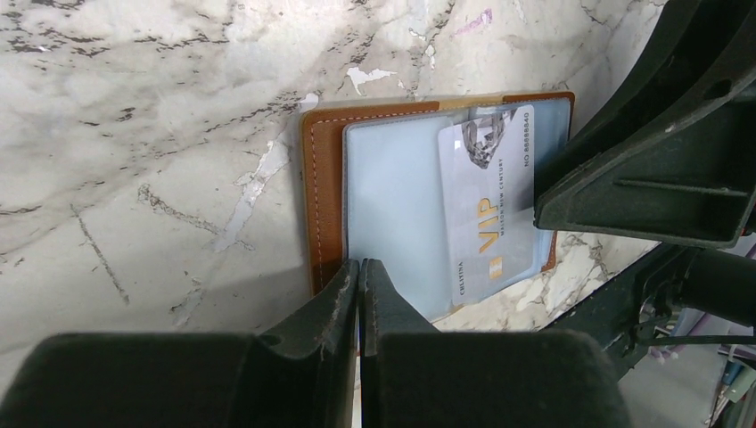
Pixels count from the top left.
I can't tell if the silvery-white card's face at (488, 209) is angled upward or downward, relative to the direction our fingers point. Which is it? Up.
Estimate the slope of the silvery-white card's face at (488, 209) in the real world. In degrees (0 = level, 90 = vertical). 3 degrees.
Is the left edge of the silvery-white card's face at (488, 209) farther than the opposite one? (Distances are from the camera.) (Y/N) N
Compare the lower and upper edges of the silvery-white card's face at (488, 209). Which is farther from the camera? Lower.
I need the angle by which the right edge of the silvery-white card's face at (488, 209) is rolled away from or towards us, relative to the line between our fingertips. Away by 31 degrees.
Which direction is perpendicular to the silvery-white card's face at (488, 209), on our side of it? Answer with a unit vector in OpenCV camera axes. x=0.51, y=0.23, z=-0.83
